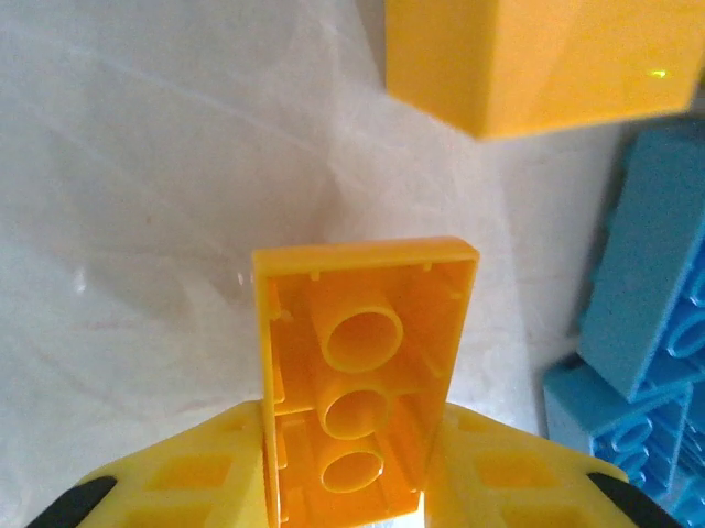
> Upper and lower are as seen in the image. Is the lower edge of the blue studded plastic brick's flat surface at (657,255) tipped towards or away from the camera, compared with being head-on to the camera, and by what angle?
13 degrees away
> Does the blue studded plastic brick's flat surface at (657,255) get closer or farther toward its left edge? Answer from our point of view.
farther
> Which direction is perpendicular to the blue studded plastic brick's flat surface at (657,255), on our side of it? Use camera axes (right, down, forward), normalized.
[-0.95, 0.19, -0.26]
